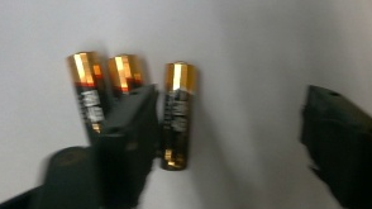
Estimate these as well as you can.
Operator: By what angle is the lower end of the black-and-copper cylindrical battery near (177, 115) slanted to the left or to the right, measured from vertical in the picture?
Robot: left by 5°
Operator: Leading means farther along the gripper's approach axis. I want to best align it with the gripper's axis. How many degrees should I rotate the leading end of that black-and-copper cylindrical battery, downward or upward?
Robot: turn it down by 71°
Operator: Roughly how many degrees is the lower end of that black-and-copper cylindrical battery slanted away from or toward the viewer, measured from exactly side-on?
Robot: away by 5°
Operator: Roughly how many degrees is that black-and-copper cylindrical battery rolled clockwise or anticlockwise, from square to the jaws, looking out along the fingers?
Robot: clockwise by 5°
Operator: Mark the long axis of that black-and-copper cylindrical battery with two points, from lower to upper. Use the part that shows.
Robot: (172, 170) and (182, 62)
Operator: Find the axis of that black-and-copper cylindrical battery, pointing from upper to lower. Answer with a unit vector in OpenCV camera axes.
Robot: (-0.09, 1.00, 0.03)
